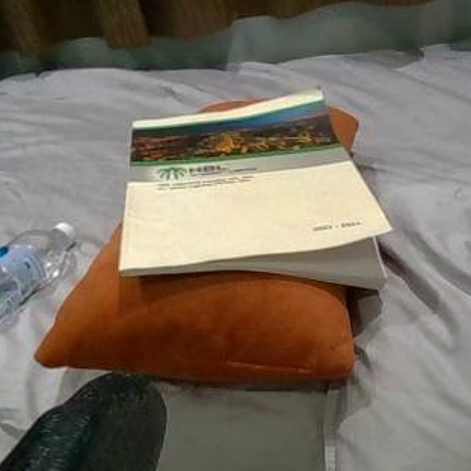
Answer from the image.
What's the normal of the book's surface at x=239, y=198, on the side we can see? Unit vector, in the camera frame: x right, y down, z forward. [-0.10, -0.86, -0.50]
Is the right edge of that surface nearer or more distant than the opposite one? Nearer
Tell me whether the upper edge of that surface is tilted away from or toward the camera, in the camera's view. Away
